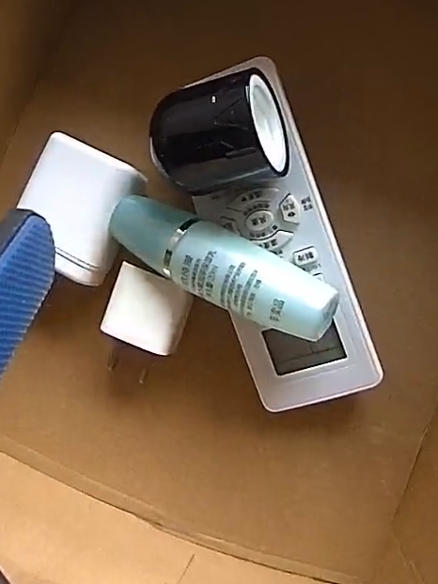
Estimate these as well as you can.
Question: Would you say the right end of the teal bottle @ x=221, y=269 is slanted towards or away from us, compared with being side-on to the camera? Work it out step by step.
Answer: Ends: right x=332, y=323; left x=114, y=208
Axis, left to right (right, down, forward): x=0.81, y=0.45, z=-0.37
Result: Towards us.

